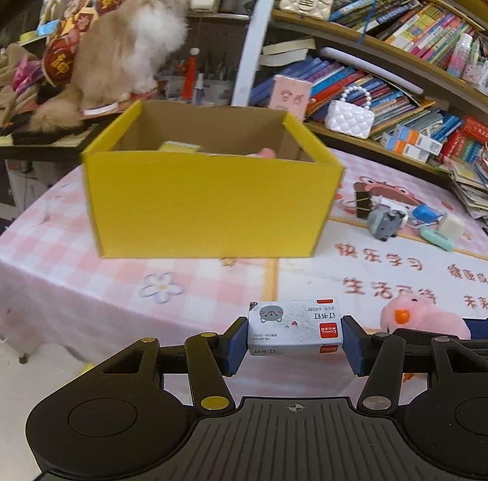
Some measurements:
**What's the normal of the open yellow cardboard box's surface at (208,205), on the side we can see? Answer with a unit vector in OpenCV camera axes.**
(0.14, 0.66, -0.74)

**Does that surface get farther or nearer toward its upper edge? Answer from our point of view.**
Nearer

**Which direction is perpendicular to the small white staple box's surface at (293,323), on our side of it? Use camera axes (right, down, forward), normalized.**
(-0.08, -0.78, -0.62)

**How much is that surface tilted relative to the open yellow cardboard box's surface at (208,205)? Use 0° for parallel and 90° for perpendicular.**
86 degrees

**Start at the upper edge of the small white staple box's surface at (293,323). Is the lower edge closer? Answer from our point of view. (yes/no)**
Yes

